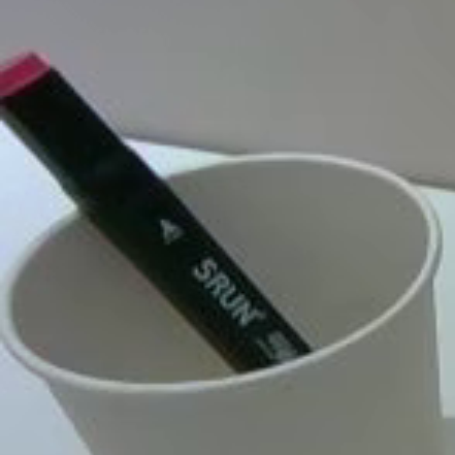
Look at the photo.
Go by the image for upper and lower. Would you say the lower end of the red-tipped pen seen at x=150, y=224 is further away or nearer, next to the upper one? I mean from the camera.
Further away.
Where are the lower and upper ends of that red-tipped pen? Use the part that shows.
x=278, y=371 and x=8, y=61
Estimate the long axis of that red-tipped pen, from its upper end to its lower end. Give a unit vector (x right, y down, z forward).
x=0.56, y=0.79, z=0.26
